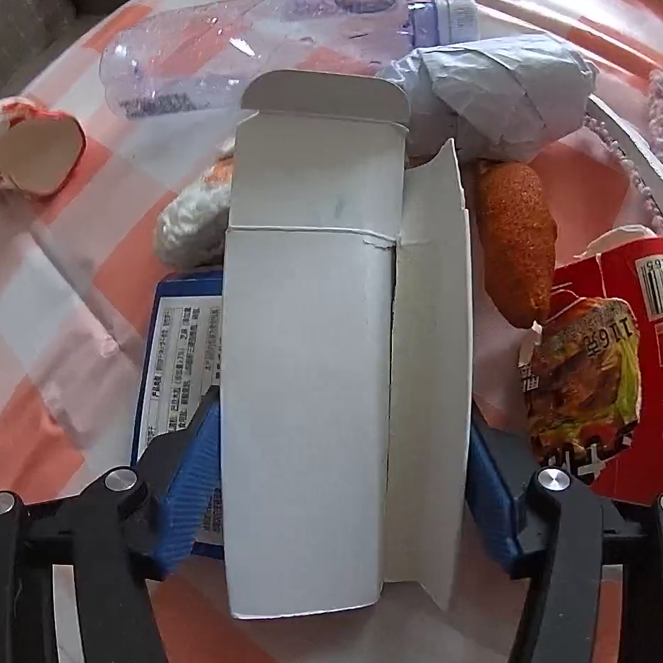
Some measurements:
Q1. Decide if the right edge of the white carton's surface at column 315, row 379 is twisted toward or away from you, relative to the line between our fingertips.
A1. Away from me

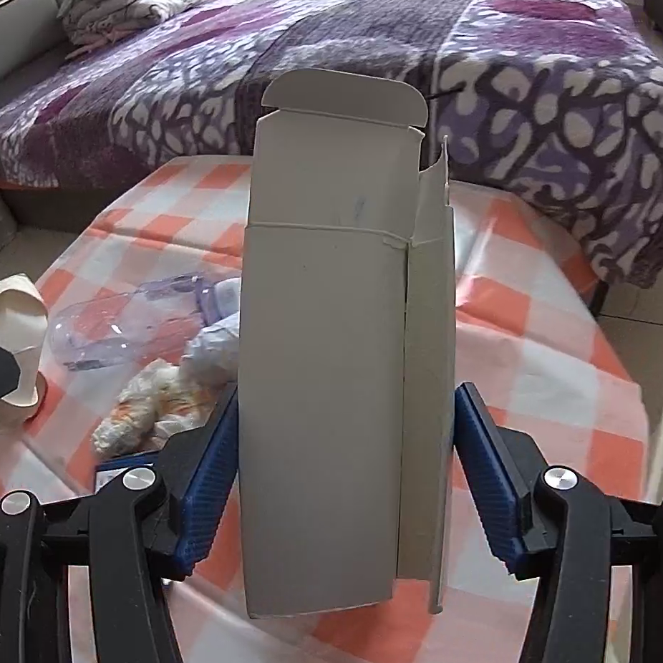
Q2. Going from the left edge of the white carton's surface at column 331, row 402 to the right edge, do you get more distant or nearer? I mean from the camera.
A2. More distant

